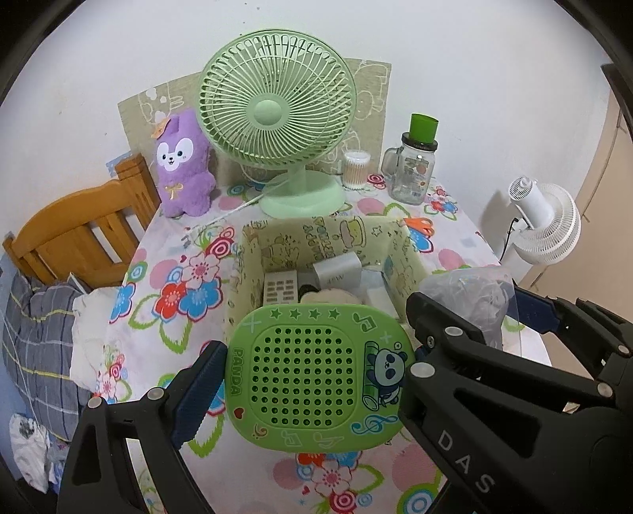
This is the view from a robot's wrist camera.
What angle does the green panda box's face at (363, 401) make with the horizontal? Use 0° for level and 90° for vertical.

10°

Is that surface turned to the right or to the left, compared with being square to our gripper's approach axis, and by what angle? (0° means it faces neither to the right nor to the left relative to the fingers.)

to the left by 3°

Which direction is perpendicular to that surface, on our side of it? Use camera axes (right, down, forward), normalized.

[-0.03, -0.55, -0.83]

